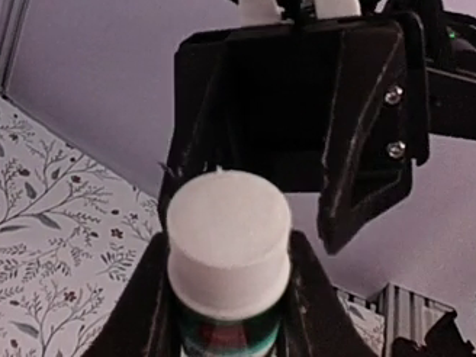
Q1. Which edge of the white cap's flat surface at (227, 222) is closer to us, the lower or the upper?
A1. the lower edge

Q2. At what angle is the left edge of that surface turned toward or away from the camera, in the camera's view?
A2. away from the camera by 4 deg

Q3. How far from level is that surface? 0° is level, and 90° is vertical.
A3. 34 deg

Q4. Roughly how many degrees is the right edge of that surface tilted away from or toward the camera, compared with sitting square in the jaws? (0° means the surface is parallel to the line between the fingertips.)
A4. toward the camera by 3 deg

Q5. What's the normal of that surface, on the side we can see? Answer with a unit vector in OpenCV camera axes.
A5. [-0.05, -0.52, -0.85]

